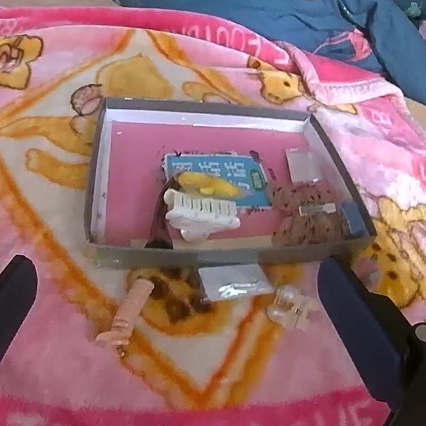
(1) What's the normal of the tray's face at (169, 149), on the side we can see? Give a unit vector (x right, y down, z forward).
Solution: x=0.20, y=-0.61, z=-0.77
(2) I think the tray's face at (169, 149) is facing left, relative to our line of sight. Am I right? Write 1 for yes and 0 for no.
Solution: 0
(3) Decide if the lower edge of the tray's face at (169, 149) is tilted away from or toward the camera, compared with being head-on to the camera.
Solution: toward
